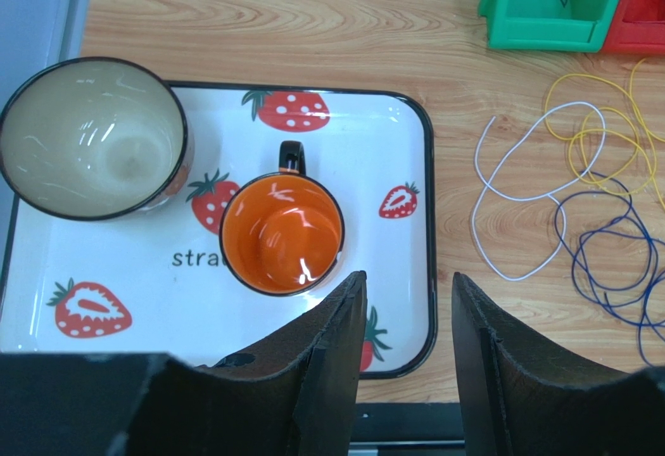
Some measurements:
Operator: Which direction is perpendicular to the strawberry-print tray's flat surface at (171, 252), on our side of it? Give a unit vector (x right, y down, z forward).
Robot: [-0.06, -0.18, -0.98]
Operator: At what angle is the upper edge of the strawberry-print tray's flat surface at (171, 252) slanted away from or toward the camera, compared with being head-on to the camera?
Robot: Away from the camera by 8°.
